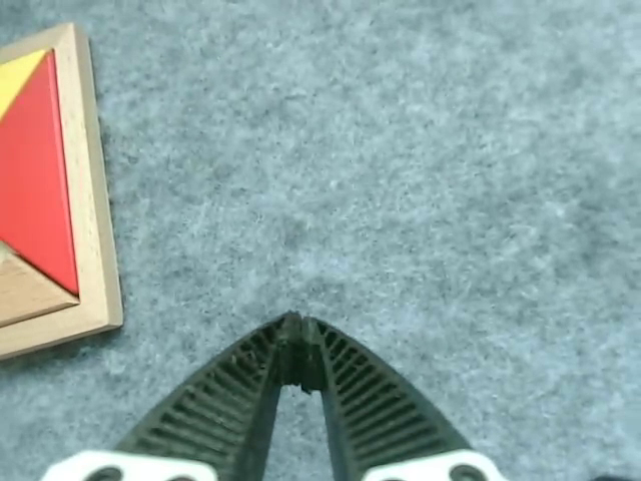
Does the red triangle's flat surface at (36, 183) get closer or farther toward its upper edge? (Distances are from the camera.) farther
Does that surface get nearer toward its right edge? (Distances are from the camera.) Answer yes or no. yes
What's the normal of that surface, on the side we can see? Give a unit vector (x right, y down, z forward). x=-0.19, y=-0.20, z=-0.96
